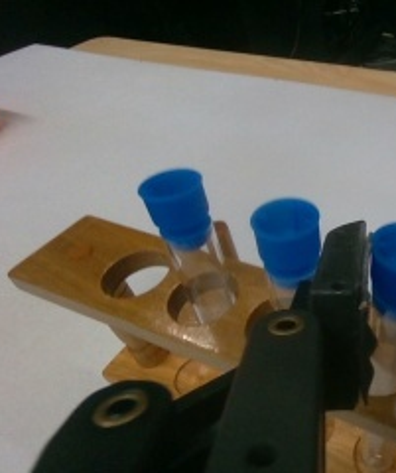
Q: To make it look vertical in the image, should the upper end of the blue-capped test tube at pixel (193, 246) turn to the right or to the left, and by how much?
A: turn it 20 degrees right
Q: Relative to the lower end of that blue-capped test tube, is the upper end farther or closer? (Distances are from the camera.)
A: closer
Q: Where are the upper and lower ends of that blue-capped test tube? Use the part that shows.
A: (166, 171) and (220, 319)
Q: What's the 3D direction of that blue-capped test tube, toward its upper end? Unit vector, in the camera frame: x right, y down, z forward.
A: x=-0.25, y=-0.76, z=-0.59
